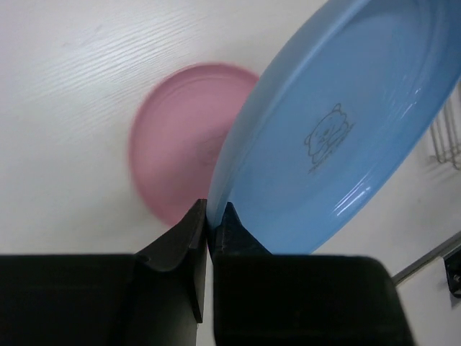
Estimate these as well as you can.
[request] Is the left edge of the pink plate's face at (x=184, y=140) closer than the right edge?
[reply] Yep.
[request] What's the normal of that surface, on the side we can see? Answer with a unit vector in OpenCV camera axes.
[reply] [0.31, 0.18, -0.93]
